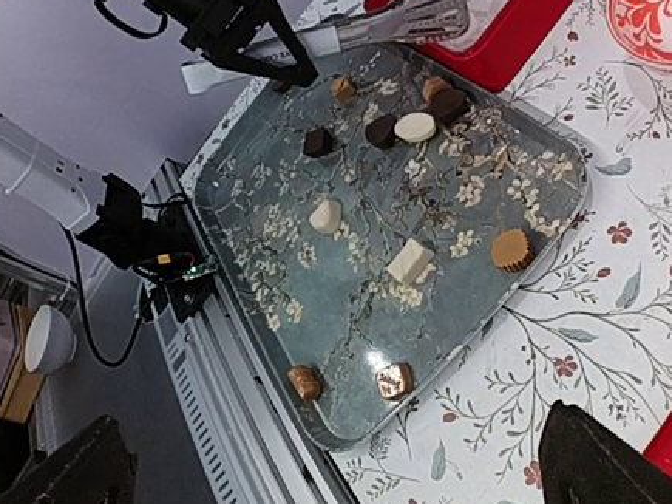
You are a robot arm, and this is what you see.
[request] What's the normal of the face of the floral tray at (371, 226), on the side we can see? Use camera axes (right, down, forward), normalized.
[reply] (-0.64, -0.33, -0.70)
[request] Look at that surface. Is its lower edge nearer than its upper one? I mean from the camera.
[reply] yes
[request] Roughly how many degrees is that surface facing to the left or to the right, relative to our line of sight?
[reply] 40 degrees to the left
